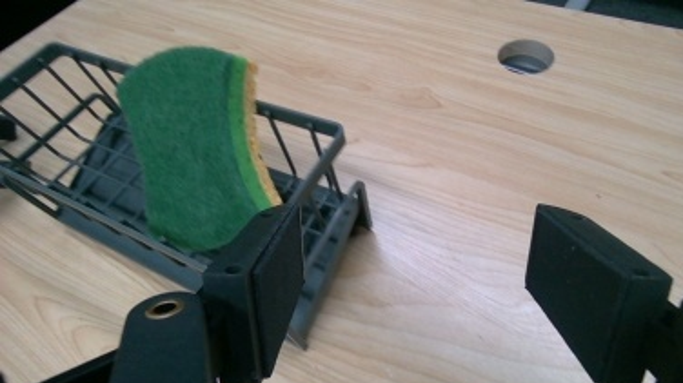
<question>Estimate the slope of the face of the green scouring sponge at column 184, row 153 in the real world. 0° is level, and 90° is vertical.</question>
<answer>40°.</answer>
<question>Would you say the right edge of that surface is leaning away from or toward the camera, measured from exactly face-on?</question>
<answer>Toward the camera.</answer>
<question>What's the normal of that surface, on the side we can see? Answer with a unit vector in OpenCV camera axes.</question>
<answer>x=-0.42, y=0.05, z=-0.91</answer>
